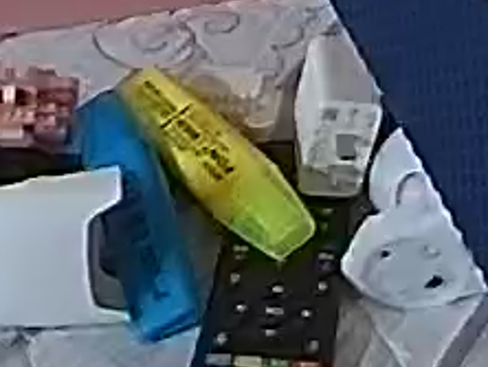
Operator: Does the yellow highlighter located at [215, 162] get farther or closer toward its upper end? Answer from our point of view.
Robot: farther
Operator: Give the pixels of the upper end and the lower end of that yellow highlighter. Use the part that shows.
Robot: [131, 74] and [299, 249]
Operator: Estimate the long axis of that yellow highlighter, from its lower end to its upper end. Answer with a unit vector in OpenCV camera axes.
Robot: (-0.55, -0.58, 0.61)
